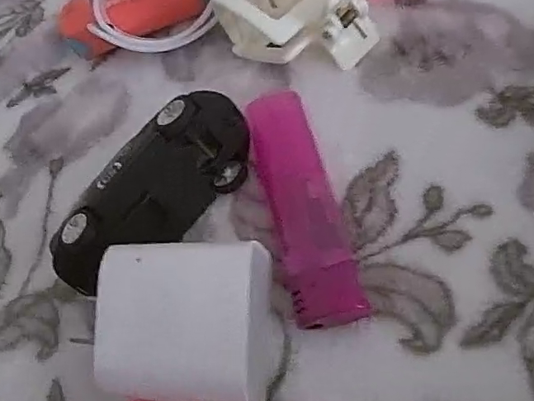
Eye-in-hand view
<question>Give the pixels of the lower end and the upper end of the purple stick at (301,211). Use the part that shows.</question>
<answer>(334,328) and (266,94)</answer>
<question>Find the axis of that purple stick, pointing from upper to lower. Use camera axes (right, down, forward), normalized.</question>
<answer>[0.21, 0.82, -0.54]</answer>
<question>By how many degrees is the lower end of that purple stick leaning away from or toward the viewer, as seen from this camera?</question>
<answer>Toward by 32 degrees.</answer>
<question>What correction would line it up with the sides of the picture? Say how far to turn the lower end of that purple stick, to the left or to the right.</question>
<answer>Turn it left by 16 degrees.</answer>
